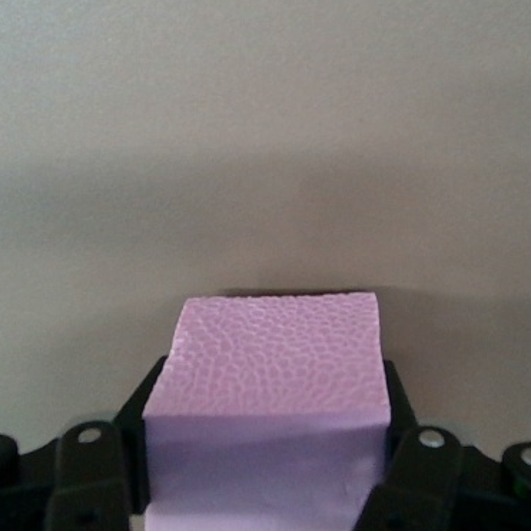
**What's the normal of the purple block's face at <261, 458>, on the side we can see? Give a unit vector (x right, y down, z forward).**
(-0.08, 0.33, -0.94)

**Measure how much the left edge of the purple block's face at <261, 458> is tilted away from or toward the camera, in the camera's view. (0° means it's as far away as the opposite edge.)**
6 degrees away from the camera

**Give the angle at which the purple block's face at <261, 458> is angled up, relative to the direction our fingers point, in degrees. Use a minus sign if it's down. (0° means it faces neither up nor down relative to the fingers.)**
-7

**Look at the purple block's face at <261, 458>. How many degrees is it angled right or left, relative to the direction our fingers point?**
0 degrees

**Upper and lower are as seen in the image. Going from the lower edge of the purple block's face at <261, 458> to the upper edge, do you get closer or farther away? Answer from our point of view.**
Closer

